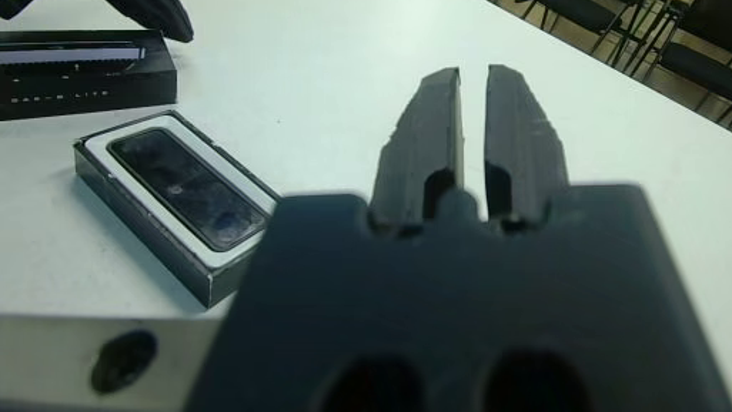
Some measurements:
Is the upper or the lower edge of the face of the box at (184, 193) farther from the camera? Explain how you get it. Normal (right, down, forward): (0.19, -0.67, -0.72)
Result: the upper edge
